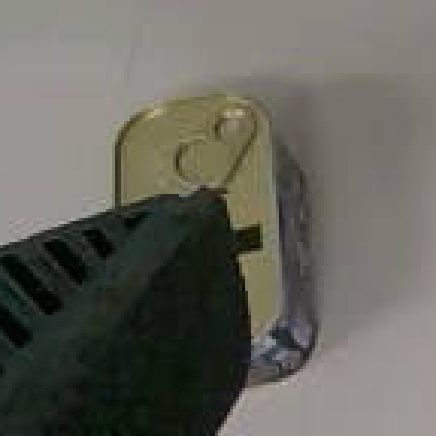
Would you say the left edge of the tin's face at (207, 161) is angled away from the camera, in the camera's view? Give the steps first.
Normal (right, down, forward): x=-0.44, y=-0.24, z=-0.86
Result: Yes
